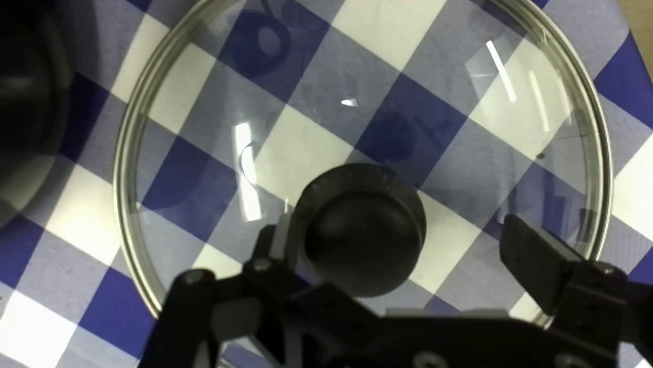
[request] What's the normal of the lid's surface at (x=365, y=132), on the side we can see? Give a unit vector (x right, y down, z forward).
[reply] [-0.04, 0.21, -0.98]
